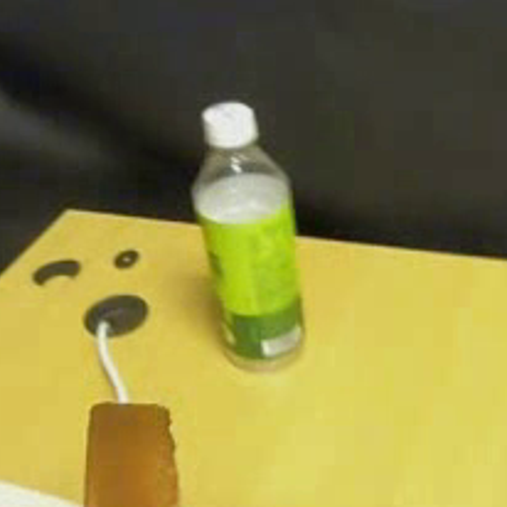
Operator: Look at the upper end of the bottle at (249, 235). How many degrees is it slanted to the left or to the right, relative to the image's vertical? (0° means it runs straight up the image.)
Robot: to the left by 9 deg
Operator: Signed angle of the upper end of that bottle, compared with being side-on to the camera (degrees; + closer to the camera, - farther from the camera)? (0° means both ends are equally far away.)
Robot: 23
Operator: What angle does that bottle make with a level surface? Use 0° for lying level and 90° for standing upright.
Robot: 78 deg
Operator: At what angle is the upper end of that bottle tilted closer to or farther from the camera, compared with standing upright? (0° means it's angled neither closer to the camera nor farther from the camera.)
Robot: farther from the camera by 11 deg
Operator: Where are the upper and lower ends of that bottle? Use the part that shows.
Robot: (227, 102) and (268, 368)
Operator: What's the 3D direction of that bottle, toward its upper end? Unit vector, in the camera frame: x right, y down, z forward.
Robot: x=-0.12, y=-0.91, z=-0.40
